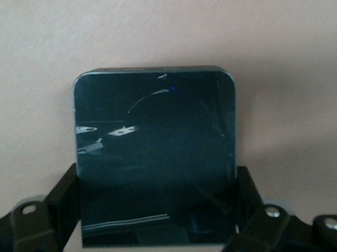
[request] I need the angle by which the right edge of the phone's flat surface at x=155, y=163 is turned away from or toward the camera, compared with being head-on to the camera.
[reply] toward by 4 degrees
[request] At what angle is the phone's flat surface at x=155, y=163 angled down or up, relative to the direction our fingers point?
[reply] up by 5 degrees
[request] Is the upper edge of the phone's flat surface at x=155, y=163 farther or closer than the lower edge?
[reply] closer
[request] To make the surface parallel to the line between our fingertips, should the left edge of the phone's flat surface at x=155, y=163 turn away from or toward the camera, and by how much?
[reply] 0 degrees
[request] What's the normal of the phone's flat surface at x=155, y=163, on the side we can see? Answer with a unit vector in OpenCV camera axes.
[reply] x=-0.03, y=0.21, z=-0.98
